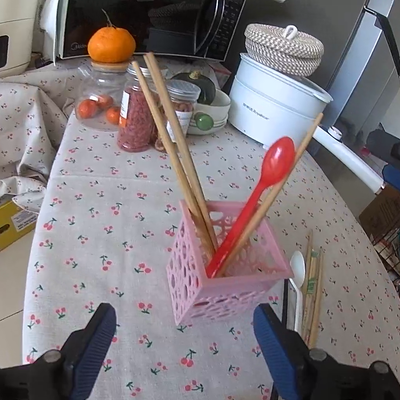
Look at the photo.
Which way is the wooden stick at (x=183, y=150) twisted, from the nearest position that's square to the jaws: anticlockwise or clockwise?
Anticlockwise.

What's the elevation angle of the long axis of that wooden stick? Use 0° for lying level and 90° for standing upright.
56 degrees.

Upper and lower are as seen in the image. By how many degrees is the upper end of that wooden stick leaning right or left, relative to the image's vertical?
Left by 19 degrees.

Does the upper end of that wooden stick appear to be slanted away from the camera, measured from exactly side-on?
No.

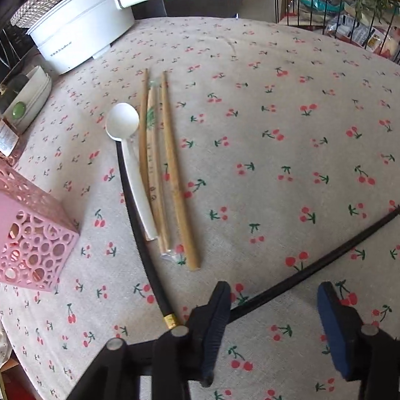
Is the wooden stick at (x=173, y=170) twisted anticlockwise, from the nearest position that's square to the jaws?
Yes.

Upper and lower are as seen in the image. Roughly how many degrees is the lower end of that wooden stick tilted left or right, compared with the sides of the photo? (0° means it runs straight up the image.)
Right by 9 degrees.

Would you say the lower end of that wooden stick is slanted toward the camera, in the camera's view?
Yes.

